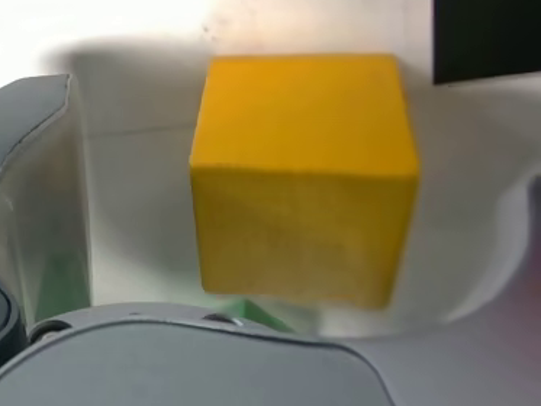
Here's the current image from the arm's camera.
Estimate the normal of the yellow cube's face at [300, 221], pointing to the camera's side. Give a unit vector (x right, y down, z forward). (-0.03, 0.66, -0.75)
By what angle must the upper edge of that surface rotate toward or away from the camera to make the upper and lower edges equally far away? turn it away from the camera by 43°
